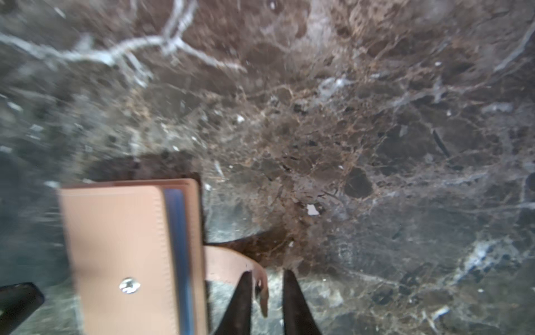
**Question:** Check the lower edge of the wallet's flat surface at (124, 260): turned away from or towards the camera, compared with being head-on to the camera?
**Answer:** away

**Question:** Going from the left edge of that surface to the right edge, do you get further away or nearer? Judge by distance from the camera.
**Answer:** nearer

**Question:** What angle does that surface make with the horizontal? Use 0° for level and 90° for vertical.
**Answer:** 4 degrees

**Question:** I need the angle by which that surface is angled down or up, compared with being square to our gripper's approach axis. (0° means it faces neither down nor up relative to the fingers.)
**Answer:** 19 degrees up

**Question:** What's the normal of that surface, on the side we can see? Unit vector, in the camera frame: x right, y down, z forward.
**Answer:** x=-0.12, y=0.10, z=-0.99

